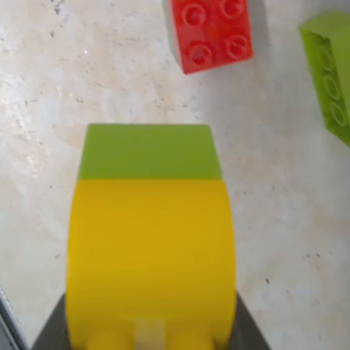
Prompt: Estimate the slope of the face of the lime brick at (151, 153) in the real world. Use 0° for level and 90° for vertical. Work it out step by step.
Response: Normal (right, down, forward): (0.06, -0.71, -0.71)
Up: (0.13, 0.52, -0.84)
Result: 76°

